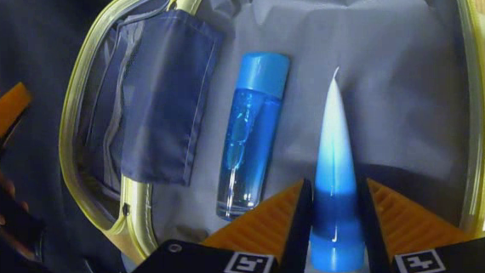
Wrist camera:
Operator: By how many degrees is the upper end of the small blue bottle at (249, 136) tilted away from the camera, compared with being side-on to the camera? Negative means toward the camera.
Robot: -2
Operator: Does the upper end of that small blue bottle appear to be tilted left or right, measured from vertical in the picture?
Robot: right
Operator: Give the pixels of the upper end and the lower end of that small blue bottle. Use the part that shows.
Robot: (267, 51) and (237, 221)
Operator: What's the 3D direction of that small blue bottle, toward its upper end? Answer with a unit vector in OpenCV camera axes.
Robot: x=0.17, y=-0.98, z=-0.03
